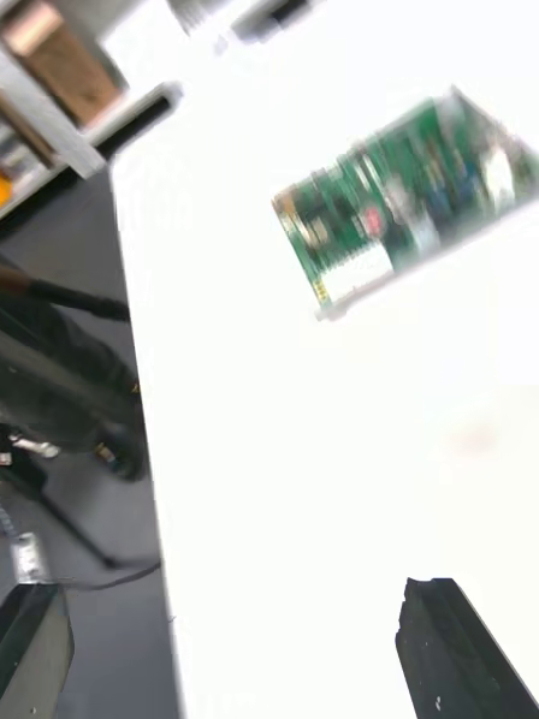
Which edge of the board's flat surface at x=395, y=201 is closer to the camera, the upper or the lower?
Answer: Lower
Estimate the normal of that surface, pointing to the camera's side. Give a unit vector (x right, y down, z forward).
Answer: [-0.44, -0.46, -0.77]
